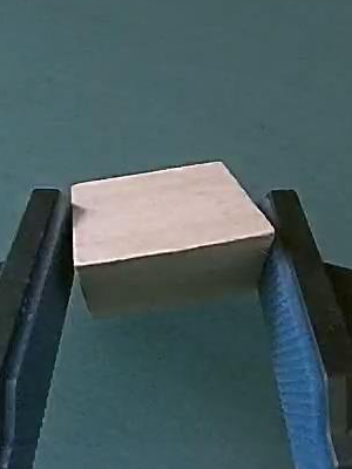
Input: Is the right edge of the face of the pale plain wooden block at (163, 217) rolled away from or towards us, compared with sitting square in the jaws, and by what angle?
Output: 8 deg towards us.
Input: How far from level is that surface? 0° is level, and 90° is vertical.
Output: 30 deg.
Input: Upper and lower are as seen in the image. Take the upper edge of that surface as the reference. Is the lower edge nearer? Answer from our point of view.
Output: Yes.
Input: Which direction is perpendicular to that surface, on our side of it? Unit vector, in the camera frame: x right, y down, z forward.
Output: (-0.13, -0.82, -0.55)
